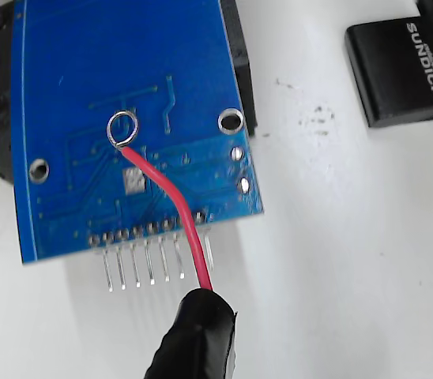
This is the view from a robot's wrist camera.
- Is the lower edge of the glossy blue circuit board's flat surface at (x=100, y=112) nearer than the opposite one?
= yes
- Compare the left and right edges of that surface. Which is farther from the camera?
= left
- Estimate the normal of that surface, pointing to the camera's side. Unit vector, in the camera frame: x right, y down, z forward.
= (-0.12, -0.24, -0.96)
